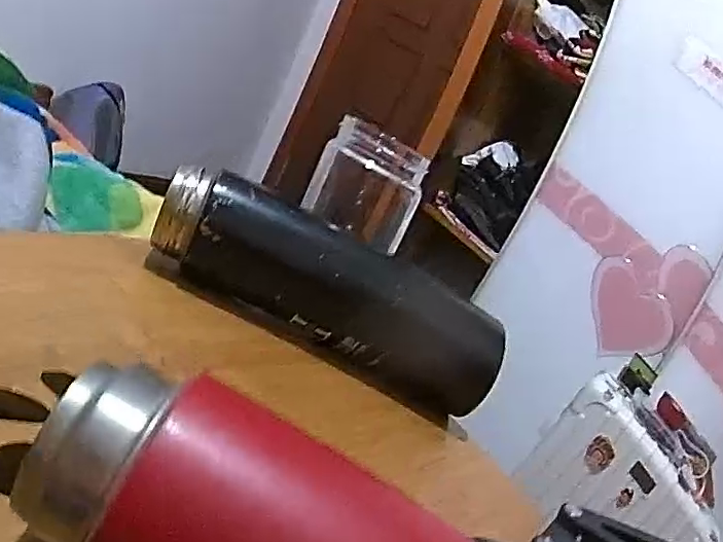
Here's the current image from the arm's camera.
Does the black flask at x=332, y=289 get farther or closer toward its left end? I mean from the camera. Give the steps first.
Ends: left x=163, y=199; right x=489, y=393
Axis, right to left (right, down, forward): x=-0.85, y=-0.47, z=-0.24
Result: Closer.
